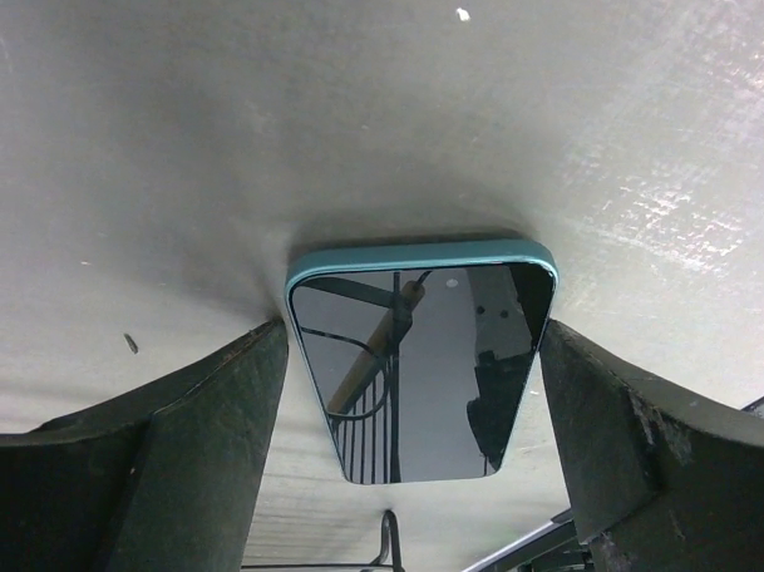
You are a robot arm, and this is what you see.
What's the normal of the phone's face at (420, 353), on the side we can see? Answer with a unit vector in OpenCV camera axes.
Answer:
[0.01, 0.73, -0.68]
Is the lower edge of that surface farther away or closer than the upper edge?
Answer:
farther away
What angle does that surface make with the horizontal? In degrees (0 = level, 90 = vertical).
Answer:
2°
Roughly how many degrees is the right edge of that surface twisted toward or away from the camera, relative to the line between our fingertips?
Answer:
3° away
